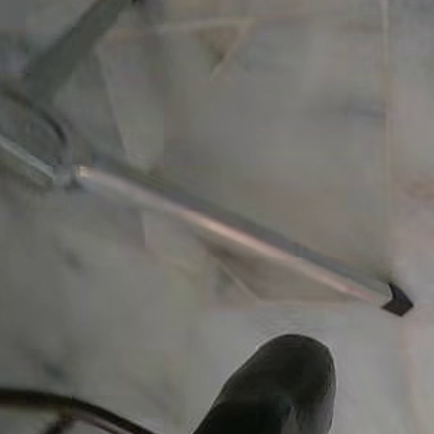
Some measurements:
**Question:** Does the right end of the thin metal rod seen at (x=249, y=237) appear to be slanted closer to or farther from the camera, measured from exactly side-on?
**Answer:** farther from the camera

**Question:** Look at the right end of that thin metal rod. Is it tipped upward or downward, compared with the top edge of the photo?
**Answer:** downward

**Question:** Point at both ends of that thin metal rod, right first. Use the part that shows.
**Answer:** (x=392, y=300) and (x=77, y=161)

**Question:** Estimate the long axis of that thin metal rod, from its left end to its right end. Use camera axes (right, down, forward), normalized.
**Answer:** (0.84, 0.38, 0.38)

